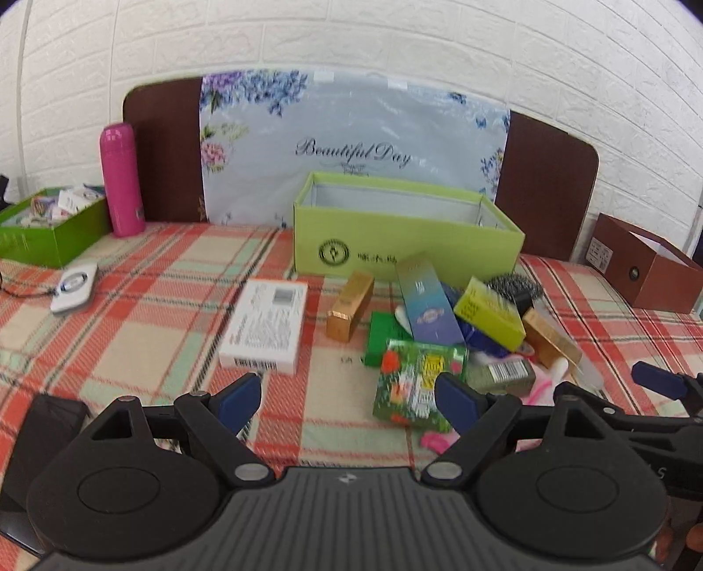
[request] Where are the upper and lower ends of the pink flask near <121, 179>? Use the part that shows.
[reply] <115, 122> and <131, 236>
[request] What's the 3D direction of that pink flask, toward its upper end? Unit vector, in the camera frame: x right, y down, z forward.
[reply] [0.10, -0.83, -0.55]
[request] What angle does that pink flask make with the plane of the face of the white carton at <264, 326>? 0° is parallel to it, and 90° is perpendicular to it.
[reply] 88 degrees
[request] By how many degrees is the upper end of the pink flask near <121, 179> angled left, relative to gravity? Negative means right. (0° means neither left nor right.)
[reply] 1
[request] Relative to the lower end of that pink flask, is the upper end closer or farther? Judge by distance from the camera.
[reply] closer
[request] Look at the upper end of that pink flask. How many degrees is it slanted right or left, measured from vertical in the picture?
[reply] left by 8 degrees
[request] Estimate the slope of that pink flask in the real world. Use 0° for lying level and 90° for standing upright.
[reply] 89 degrees
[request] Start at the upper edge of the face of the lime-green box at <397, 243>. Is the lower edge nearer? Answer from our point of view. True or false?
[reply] false
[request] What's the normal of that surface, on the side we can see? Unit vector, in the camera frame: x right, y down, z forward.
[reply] [-0.02, 0.57, -0.82]
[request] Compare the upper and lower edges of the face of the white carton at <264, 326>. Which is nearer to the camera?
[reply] lower
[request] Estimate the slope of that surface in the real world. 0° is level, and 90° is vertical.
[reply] 2 degrees
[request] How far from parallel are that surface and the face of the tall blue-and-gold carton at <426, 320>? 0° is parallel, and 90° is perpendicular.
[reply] 33 degrees
